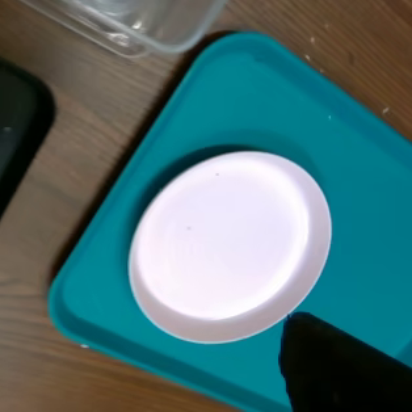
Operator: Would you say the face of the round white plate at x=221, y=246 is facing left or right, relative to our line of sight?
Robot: Right.
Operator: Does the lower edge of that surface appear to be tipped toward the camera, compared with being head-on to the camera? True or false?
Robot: False.
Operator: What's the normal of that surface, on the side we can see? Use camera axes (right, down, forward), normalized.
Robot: [0.39, 0.37, -0.84]
